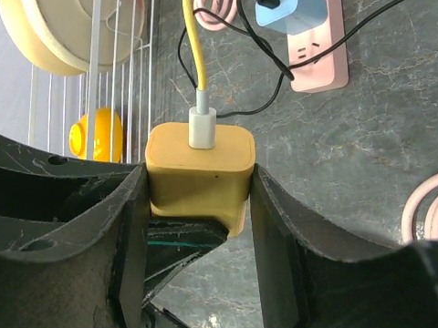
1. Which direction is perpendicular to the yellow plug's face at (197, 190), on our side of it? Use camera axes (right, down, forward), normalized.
[-0.01, 0.66, -0.75]
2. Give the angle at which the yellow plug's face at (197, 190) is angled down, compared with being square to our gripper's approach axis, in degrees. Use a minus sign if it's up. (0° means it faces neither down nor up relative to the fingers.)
-14
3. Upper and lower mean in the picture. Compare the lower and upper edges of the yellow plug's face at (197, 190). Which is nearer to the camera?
Upper
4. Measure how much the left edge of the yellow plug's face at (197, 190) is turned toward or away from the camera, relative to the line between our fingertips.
2 degrees away
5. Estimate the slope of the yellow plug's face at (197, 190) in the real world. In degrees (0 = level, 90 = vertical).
58 degrees
